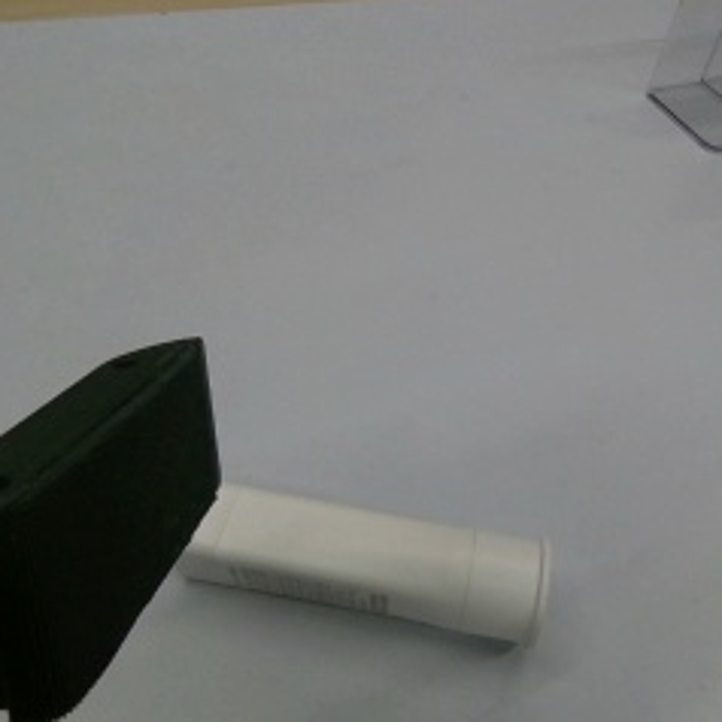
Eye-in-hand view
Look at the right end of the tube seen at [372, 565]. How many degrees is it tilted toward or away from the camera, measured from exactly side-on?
9° toward the camera

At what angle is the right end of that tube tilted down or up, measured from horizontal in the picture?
10° down

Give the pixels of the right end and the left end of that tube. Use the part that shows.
[546, 596] and [190, 531]

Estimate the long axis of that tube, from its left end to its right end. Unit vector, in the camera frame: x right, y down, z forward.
[0.96, 0.16, -0.23]

